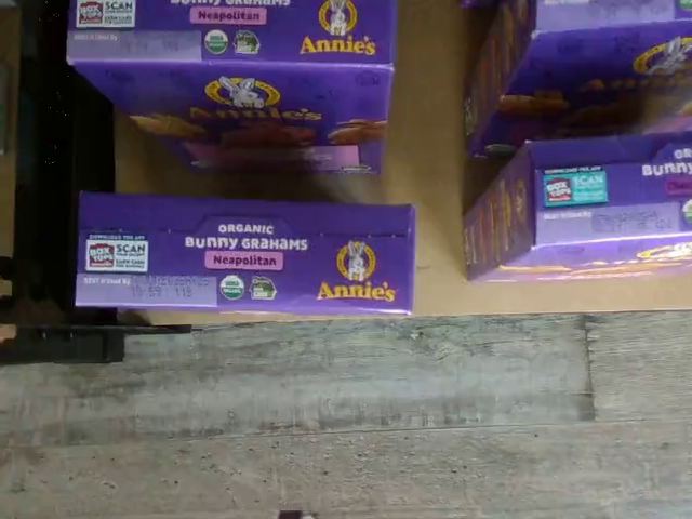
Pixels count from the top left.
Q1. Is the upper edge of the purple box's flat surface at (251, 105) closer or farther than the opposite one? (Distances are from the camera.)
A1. Closer.

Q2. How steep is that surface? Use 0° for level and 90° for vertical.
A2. 89°.

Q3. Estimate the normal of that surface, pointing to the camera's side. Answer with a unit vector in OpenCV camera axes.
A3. (-0.02, 0.99, -0.11)

